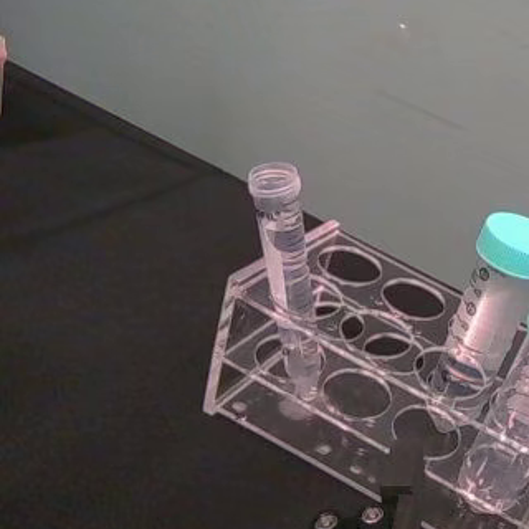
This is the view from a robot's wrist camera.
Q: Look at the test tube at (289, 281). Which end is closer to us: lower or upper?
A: Upper
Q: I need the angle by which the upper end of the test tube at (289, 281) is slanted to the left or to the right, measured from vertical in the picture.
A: 10° left
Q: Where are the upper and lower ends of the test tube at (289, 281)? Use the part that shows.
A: (270, 163) and (309, 399)
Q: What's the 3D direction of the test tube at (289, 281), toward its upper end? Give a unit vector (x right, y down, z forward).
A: x=-0.15, y=-0.82, z=-0.55
